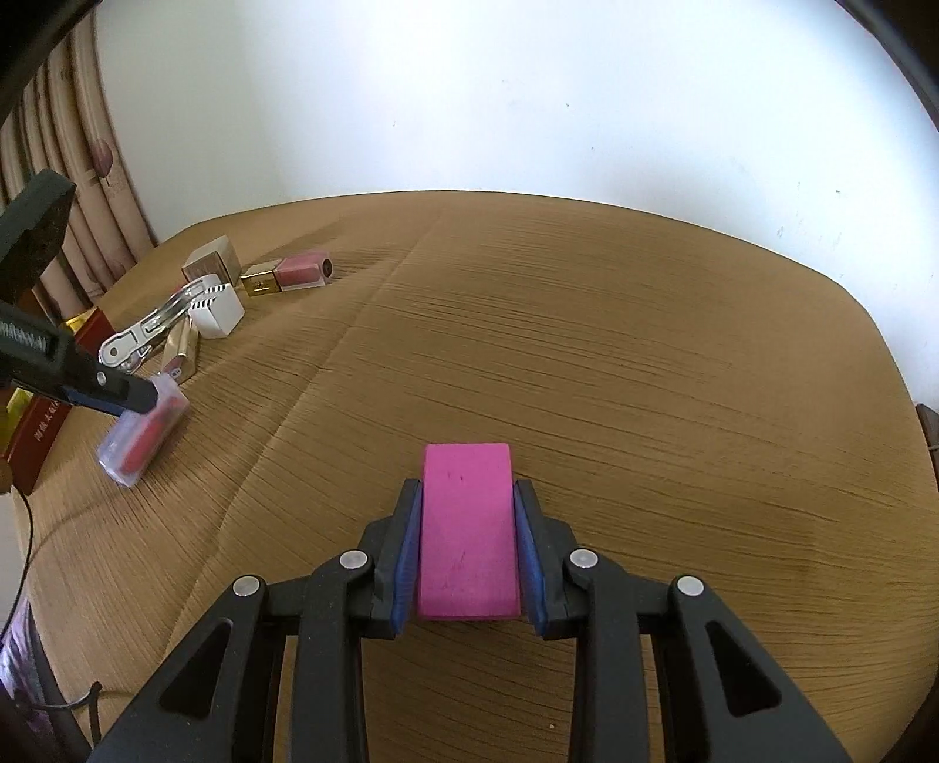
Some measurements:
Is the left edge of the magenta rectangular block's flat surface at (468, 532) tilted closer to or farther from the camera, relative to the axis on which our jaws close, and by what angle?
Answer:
0°
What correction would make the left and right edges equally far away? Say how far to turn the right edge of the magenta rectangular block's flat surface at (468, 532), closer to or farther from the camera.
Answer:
0°
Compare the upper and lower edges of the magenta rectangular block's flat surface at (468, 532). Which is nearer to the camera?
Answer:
lower
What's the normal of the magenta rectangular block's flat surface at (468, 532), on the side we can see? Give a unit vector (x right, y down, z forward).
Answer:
[0.00, -0.67, -0.74]
